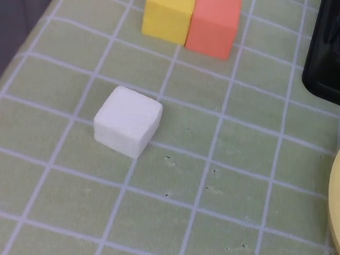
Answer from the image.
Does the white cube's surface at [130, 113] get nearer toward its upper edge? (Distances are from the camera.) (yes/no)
No.

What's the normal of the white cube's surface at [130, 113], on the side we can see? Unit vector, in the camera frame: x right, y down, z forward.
(0.06, -0.52, -0.85)

